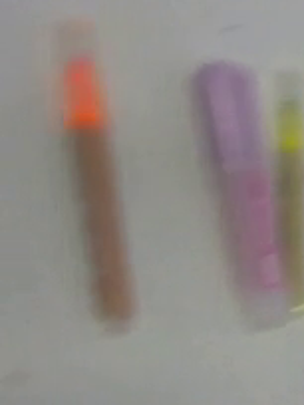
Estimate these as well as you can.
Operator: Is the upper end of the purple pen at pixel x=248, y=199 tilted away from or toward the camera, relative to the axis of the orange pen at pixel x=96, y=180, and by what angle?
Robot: 6° toward
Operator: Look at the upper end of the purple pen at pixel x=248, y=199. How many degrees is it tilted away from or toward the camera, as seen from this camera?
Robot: 2° away
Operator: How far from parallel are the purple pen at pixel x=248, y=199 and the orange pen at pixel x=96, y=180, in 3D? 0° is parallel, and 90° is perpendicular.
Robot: 7°
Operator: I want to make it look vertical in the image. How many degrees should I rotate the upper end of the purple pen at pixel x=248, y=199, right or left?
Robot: turn it 9° right
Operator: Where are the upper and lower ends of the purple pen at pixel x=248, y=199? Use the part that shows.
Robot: x=226, y=62 and x=268, y=325
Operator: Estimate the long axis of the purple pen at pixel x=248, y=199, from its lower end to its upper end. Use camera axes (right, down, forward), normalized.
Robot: x=-0.11, y=-0.99, z=0.04
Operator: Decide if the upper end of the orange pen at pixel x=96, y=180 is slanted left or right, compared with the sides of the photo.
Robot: left
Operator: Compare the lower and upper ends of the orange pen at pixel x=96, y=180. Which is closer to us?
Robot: lower
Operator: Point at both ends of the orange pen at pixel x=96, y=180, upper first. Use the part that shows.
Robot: x=70, y=21 and x=118, y=325
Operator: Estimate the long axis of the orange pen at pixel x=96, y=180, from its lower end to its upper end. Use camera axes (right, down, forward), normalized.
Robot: x=-0.07, y=-0.99, z=0.15
